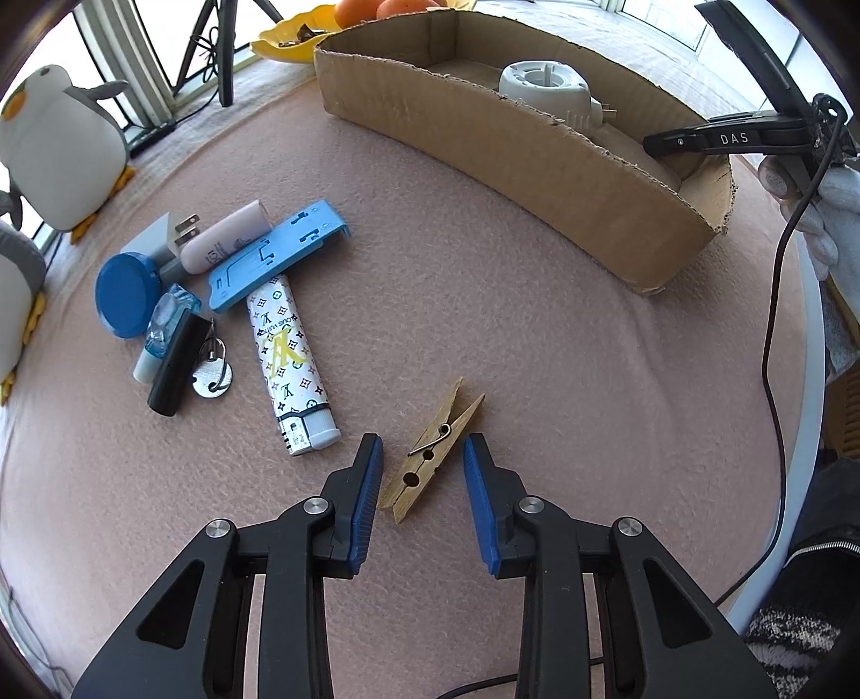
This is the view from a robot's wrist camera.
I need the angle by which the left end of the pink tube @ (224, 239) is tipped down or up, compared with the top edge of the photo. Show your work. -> Ends: left (183, 267); right (267, 213)
Result: Down by 33 deg.
